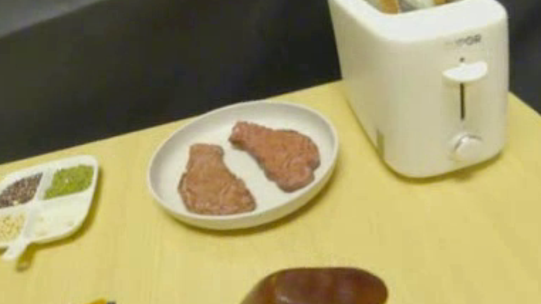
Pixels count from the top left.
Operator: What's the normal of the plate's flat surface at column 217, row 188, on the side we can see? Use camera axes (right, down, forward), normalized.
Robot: x=-0.22, y=-0.74, z=-0.64
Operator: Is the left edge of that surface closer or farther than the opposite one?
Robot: Farther.
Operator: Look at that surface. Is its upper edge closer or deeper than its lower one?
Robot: Deeper.
